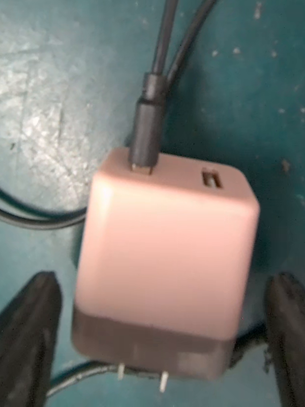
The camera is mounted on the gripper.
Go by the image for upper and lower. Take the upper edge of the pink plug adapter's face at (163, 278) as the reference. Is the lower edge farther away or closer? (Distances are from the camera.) farther away
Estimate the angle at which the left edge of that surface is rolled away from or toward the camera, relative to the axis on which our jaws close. away from the camera by 2 deg
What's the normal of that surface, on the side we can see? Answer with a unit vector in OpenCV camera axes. [-0.05, 0.37, -0.93]
